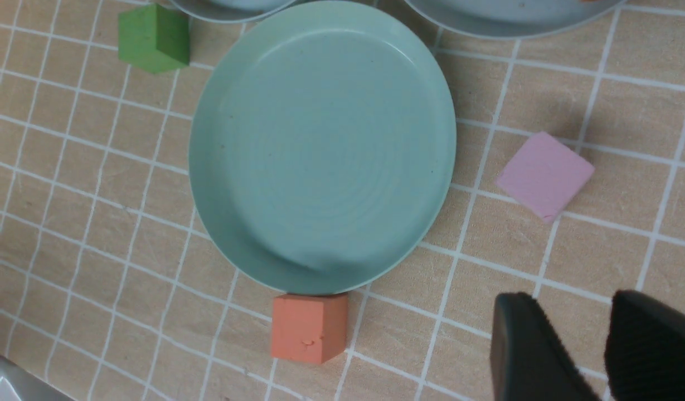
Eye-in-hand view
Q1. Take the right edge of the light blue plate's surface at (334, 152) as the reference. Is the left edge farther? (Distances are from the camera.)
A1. Yes.

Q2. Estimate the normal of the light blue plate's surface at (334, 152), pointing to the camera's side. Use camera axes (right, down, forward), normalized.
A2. x=-0.40, y=-0.07, z=-0.91

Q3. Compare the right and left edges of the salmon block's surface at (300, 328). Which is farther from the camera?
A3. The left edge.

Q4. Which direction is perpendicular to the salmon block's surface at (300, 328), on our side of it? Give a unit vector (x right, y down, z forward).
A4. x=-0.40, y=-0.03, z=-0.92

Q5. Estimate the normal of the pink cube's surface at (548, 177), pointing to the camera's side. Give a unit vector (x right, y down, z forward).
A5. x=-0.41, y=-0.08, z=-0.91

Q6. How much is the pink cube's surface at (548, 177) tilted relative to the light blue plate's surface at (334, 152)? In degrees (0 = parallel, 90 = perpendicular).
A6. 1°.

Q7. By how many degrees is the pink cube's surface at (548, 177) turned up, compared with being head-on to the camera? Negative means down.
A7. 7

